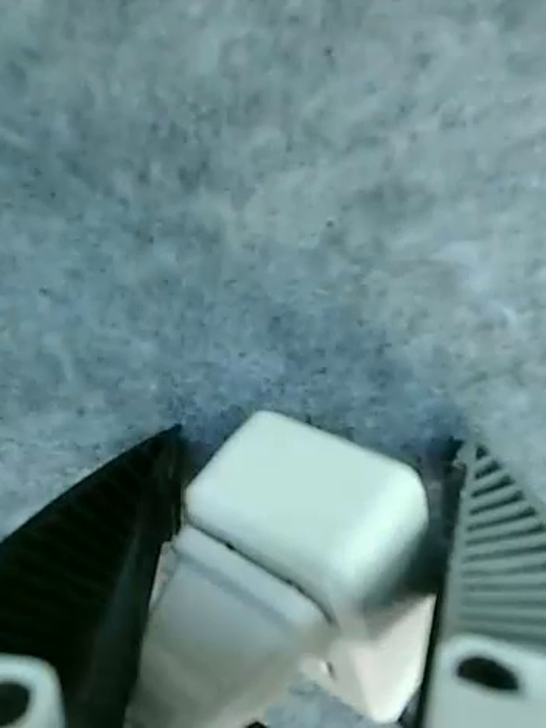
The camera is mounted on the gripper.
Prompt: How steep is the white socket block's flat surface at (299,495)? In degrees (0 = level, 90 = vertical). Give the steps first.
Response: Normal (right, down, forward): x=-0.15, y=-0.59, z=-0.79
Up: x=0.06, y=0.51, z=-0.86
Result: 69°

